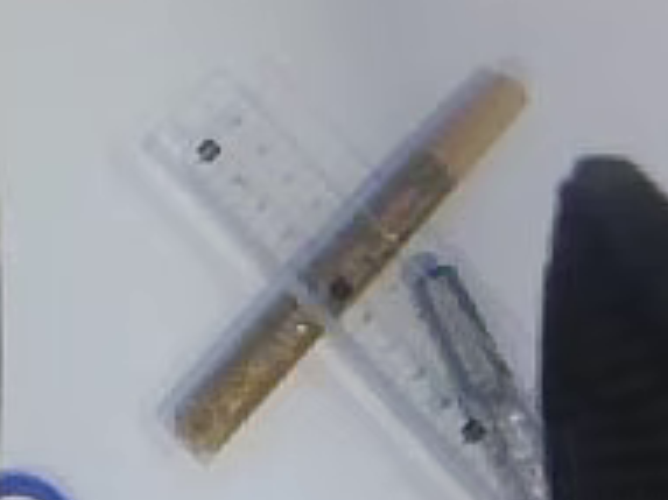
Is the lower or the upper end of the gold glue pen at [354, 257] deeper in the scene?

the upper end

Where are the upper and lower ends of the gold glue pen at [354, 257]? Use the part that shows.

[516, 79] and [185, 443]

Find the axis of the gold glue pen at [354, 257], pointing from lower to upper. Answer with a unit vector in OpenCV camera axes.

x=0.68, y=-0.72, z=0.15

